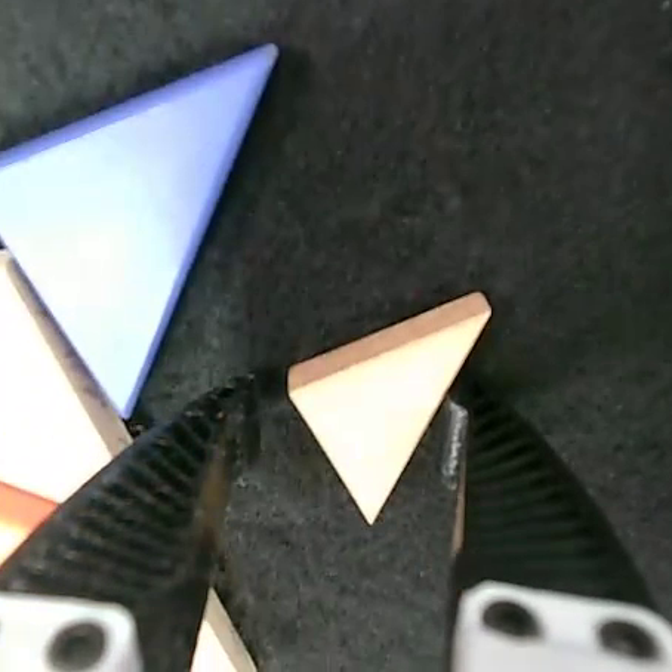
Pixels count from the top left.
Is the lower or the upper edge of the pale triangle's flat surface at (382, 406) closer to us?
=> upper
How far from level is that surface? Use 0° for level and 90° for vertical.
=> 2 degrees
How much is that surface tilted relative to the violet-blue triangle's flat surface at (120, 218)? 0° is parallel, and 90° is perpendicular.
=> 1 degree
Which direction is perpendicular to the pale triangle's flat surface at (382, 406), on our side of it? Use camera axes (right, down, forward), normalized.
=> [0.03, 0.55, -0.84]
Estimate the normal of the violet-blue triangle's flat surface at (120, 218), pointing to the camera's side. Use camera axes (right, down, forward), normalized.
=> [0.01, 0.55, -0.84]
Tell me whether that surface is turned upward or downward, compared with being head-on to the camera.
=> down
